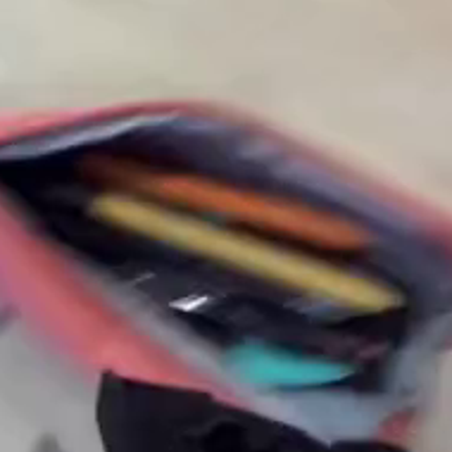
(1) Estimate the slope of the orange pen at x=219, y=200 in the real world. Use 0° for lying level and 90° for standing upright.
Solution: 8°.
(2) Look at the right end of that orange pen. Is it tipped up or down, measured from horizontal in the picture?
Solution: Down.
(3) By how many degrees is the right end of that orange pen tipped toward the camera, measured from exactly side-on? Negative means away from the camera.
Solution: 3
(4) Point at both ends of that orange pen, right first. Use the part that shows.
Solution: x=372, y=240 and x=79, y=164
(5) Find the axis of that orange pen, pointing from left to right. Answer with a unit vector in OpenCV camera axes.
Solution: x=0.96, y=0.29, z=-0.04
